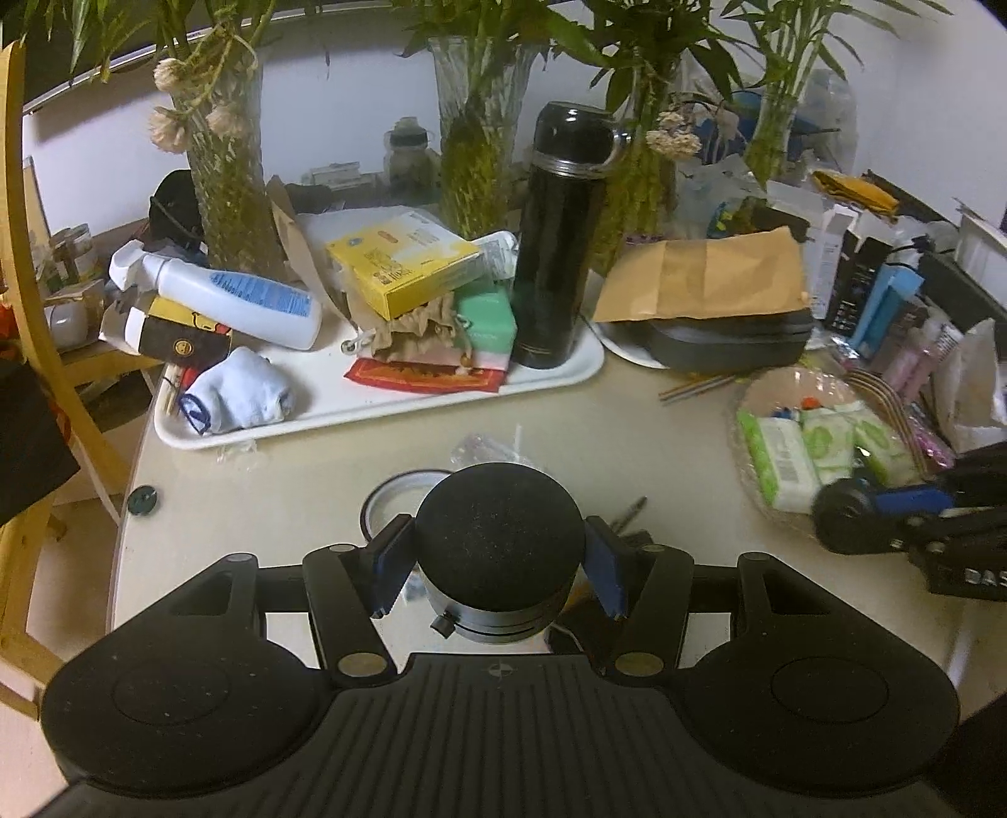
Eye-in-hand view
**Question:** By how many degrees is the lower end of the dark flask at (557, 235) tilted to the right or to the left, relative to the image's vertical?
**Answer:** to the left by 10°

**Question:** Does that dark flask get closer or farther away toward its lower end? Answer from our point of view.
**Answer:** farther away

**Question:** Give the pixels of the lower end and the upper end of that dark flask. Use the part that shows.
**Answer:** (533, 367) and (579, 105)

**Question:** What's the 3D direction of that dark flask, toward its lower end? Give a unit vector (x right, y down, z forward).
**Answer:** (-0.10, 0.70, 0.70)

